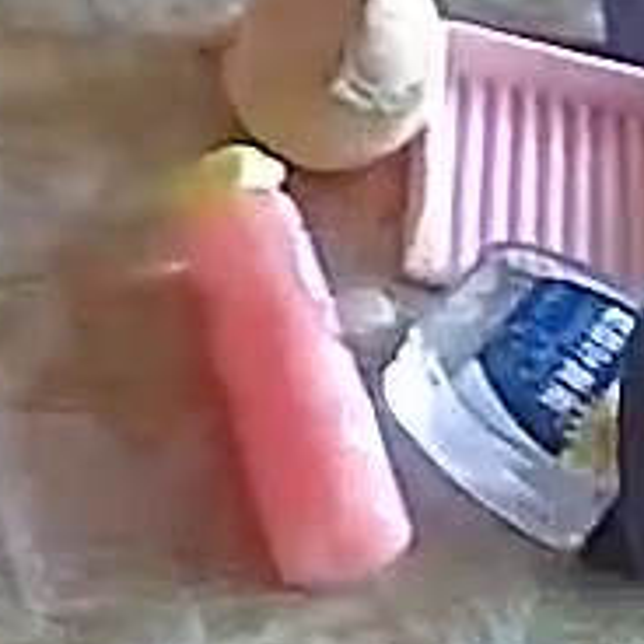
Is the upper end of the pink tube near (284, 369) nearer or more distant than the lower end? More distant.
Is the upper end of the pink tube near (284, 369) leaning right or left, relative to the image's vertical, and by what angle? Left by 18 degrees.
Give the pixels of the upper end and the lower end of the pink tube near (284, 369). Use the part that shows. (213, 156) and (354, 581)
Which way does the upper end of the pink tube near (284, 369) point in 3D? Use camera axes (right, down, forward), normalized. [-0.29, -0.83, 0.49]
